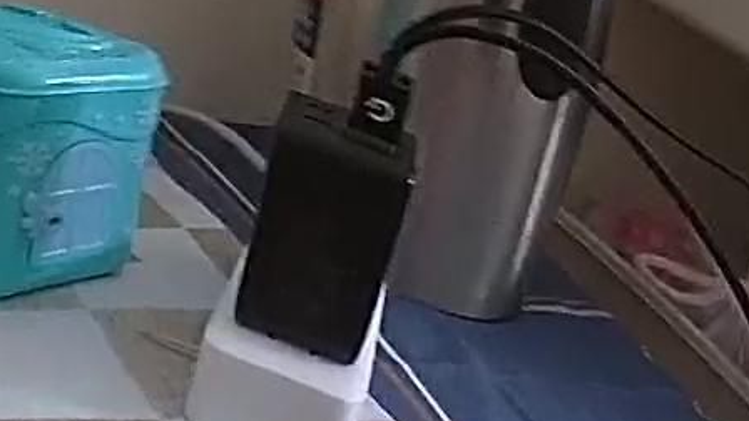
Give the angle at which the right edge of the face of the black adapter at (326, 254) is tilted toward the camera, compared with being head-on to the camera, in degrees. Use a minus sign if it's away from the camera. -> 6
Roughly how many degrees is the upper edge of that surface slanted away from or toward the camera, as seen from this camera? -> toward by 24 deg
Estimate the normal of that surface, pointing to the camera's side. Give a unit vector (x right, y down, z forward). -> (-0.06, 0.36, -0.93)
